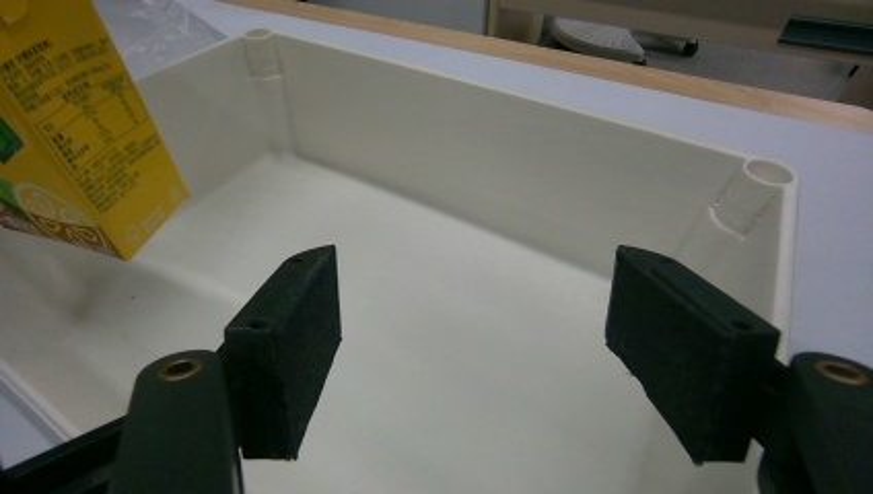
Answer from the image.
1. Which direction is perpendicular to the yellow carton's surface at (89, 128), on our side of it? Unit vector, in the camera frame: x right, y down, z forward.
(0.93, 0.19, -0.32)
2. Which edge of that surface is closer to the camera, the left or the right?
left
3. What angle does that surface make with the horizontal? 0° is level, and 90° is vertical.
85°
